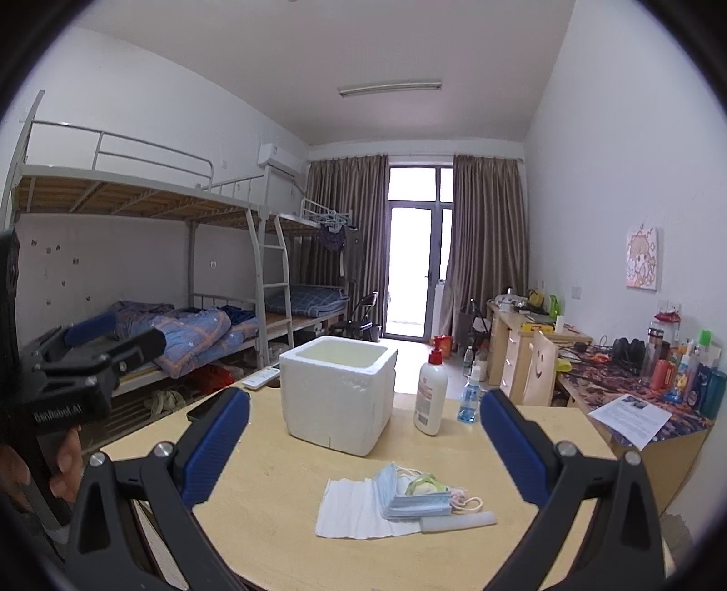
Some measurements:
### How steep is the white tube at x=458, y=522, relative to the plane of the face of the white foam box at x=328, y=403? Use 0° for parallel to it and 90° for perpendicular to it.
18 deg.

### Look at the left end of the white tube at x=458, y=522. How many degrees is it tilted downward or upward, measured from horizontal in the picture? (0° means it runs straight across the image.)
Down by 6 deg.

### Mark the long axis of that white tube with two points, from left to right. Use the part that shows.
x=419, y=525 and x=496, y=516

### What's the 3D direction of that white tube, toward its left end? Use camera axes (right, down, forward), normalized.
[-0.99, -0.10, 0.00]

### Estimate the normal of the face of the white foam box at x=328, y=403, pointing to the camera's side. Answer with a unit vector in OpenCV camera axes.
[-0.32, 0.07, -0.94]

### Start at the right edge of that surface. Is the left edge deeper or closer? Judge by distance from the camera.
Deeper.

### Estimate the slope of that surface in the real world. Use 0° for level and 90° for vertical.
90 deg.

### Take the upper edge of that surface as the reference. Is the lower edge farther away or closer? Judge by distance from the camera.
Farther away.

